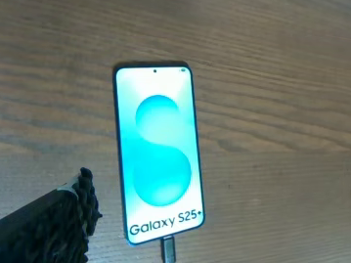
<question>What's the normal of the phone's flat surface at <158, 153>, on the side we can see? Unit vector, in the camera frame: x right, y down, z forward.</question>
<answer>x=0.34, y=0.00, z=-0.94</answer>
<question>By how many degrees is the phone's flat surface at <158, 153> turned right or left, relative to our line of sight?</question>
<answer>17 degrees right</answer>
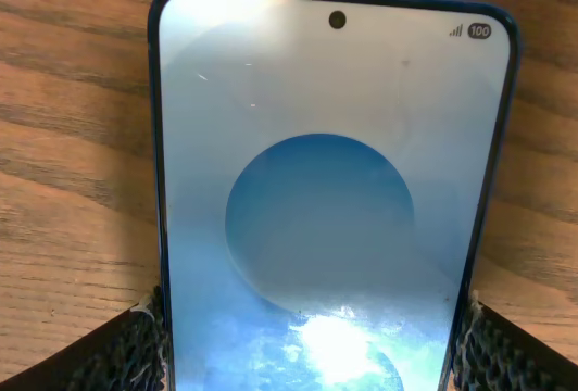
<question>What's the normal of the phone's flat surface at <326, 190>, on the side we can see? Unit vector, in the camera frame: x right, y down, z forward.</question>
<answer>x=-0.05, y=0.31, z=-0.95</answer>
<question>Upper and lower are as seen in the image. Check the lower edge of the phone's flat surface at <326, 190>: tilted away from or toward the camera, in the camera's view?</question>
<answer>away from the camera</answer>
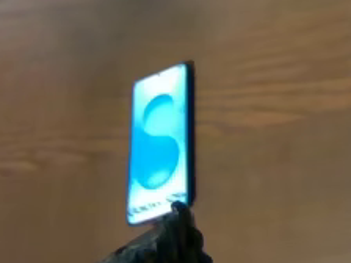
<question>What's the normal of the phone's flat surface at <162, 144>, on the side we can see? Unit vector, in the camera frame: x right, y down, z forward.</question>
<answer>x=-0.70, y=-0.25, z=-0.67</answer>
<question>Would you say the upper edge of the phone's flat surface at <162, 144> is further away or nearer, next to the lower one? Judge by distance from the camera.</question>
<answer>further away</answer>
